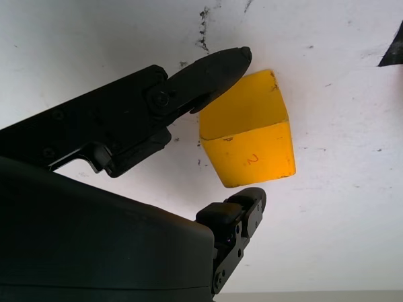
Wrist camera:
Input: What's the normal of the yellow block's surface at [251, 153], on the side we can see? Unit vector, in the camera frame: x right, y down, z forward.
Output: (-0.01, 0.71, -0.70)
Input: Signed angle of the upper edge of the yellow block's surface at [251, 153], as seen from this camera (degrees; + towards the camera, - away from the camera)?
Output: 46
